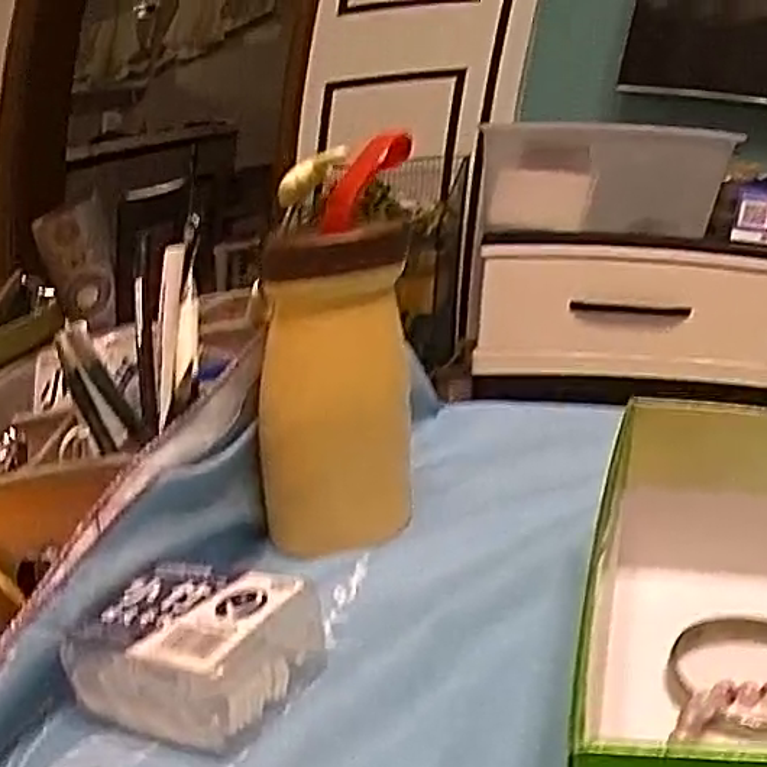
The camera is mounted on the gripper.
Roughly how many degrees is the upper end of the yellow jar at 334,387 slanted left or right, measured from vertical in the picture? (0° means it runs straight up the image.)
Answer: left by 1 degree
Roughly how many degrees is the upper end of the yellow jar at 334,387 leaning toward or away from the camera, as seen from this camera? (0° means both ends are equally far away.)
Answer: toward the camera by 12 degrees
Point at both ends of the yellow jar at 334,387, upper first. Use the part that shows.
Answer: 338,224 and 343,552
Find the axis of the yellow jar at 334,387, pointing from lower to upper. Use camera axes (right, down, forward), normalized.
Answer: x=-0.07, y=-0.98, z=-0.21
